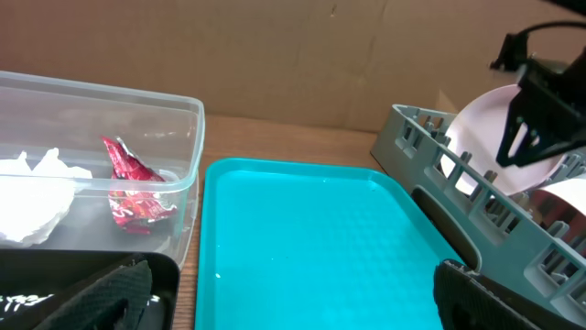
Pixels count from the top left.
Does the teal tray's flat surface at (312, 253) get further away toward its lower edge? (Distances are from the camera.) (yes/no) no
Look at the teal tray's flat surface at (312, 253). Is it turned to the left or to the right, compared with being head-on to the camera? right
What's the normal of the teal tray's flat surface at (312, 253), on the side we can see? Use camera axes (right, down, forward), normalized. [0.22, -0.84, -0.50]
